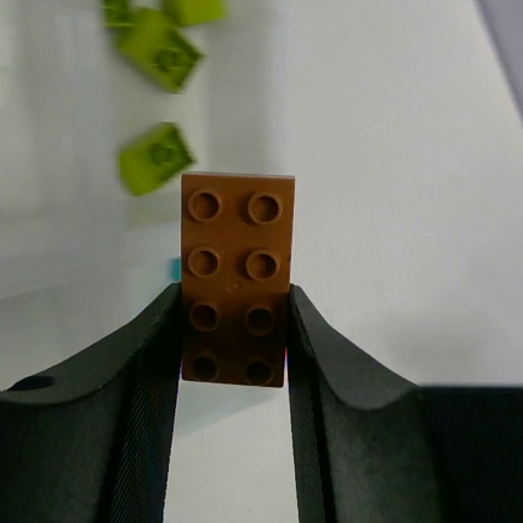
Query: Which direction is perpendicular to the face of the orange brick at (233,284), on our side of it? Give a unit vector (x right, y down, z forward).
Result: (-0.04, 0.25, -0.97)
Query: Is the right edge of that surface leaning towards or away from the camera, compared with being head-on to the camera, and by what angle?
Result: towards by 6 deg
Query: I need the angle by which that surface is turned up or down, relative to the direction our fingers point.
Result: up by 39 deg
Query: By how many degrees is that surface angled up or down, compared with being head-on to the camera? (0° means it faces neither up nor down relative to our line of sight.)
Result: down by 18 deg
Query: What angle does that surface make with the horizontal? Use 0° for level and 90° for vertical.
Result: 39 deg
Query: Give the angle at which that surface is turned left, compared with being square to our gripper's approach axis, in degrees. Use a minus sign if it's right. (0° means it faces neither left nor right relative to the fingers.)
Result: 3
